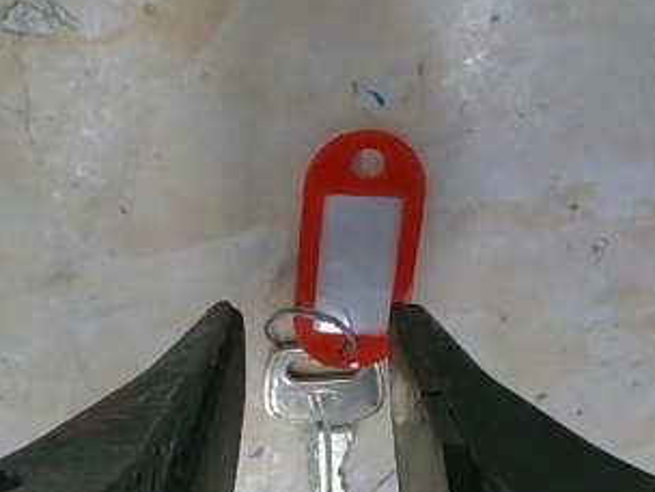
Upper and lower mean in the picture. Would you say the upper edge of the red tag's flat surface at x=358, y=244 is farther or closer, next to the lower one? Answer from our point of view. Closer.
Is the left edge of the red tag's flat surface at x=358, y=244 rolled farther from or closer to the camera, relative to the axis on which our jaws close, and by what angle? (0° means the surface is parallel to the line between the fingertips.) Closer by 1°.
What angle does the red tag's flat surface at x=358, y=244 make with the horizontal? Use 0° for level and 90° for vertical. 3°.
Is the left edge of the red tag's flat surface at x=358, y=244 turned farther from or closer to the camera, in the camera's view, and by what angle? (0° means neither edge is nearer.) Closer by 2°.
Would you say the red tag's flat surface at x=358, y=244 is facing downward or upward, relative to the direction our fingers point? Up.
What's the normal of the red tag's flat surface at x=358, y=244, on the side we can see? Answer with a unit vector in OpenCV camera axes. [0.00, 0.47, -0.88]
